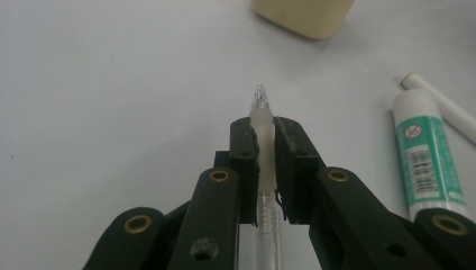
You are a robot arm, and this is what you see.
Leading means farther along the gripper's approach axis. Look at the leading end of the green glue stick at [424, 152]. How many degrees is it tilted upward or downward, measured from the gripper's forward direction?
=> upward by 41°
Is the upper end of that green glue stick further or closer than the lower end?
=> further
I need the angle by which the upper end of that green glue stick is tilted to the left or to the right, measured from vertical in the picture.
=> to the left by 12°
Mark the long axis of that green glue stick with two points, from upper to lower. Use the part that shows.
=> [411, 89] and [439, 220]
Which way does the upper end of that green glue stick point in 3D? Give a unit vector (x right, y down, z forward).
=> (0.21, -0.83, 0.51)
